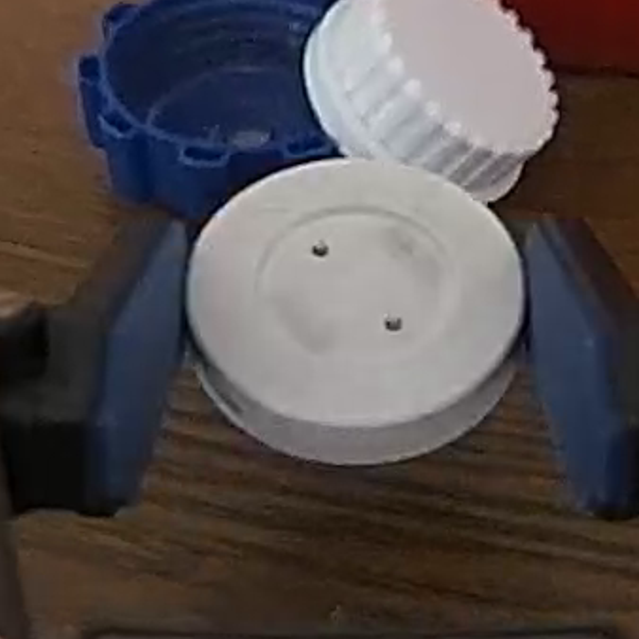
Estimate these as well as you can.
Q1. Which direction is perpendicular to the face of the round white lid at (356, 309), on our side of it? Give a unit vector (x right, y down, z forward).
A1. [-0.01, -0.50, -0.87]

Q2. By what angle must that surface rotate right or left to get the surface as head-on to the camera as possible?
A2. 0°

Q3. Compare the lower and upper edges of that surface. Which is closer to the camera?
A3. Lower

